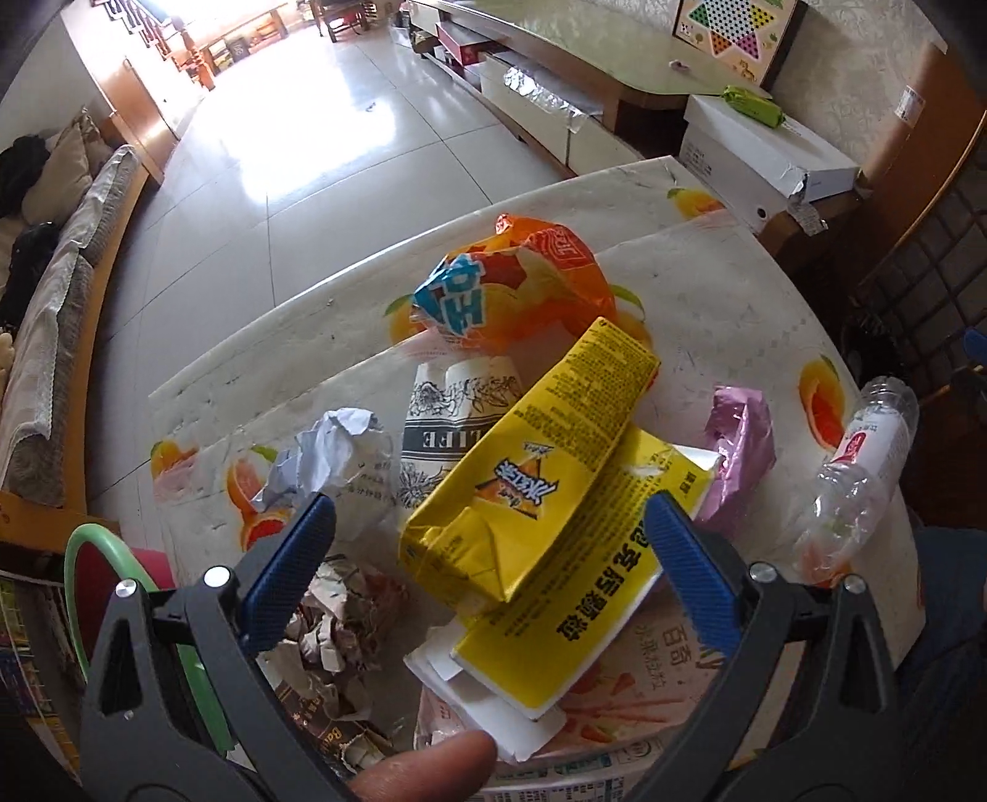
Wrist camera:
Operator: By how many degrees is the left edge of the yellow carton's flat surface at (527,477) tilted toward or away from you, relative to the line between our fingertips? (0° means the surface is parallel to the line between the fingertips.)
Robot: 11° toward
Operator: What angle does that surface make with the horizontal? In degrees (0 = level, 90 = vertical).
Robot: 23°
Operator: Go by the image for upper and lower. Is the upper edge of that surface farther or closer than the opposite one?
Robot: farther
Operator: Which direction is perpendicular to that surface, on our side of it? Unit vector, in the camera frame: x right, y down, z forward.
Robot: (0.22, -0.55, -0.81)
